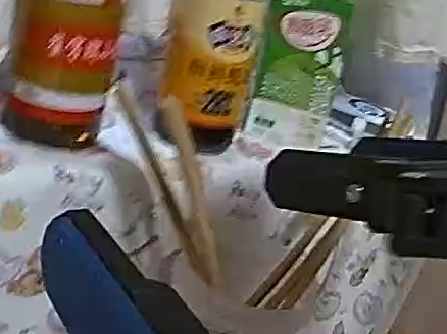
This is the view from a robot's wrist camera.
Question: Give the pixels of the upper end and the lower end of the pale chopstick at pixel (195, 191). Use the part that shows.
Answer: (170, 96) and (215, 288)

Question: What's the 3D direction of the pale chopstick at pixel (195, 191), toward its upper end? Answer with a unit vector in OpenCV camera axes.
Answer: (-0.21, -0.77, -0.60)

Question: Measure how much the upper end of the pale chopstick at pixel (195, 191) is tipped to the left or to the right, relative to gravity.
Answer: left by 27 deg

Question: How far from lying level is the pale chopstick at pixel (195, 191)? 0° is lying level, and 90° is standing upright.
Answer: 57 deg

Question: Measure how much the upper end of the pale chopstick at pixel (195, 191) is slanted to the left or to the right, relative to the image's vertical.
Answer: left by 13 deg

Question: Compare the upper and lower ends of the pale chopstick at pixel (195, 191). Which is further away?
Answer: lower

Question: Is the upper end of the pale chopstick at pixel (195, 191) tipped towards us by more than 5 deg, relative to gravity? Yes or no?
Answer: yes

